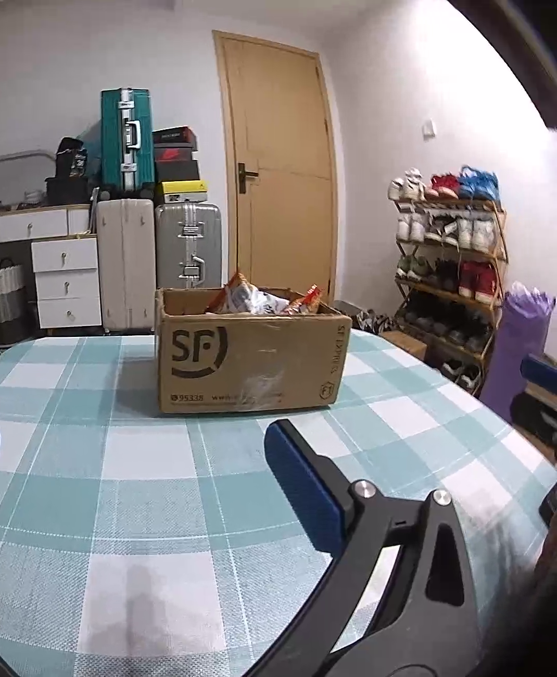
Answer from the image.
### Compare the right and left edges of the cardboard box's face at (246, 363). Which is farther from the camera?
right

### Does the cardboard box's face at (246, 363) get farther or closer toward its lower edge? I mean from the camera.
farther

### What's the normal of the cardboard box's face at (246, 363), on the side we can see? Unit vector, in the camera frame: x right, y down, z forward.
x=0.29, y=0.34, z=-0.90

